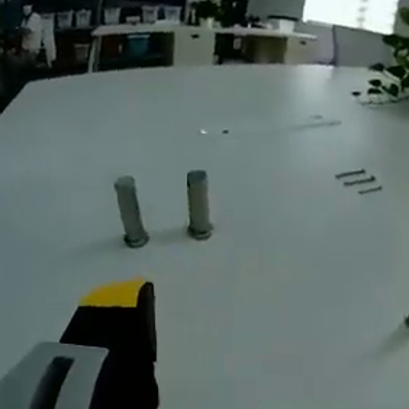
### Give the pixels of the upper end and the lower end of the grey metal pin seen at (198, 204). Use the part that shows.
(196, 170) and (201, 238)

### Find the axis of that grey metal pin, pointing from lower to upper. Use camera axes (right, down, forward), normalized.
(-0.04, -0.82, -0.57)

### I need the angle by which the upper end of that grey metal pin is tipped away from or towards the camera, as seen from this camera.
Towards by 35 deg

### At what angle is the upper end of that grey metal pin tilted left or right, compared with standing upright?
Left by 1 deg

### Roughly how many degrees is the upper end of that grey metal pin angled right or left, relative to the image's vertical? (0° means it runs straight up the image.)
Left by 4 deg

